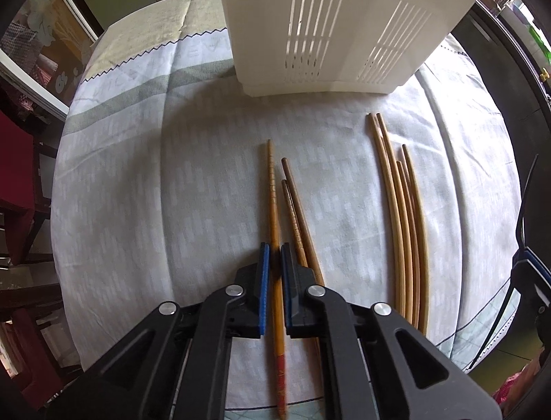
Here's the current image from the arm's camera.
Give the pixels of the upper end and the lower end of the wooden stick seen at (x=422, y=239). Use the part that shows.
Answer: (x=403, y=144) and (x=421, y=335)
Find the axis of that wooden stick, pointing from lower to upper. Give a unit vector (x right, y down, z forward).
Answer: x=-0.13, y=-0.99, z=0.10
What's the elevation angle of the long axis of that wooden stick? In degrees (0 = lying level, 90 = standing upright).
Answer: 0°
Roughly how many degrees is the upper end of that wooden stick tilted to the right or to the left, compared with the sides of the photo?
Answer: 5° to the left
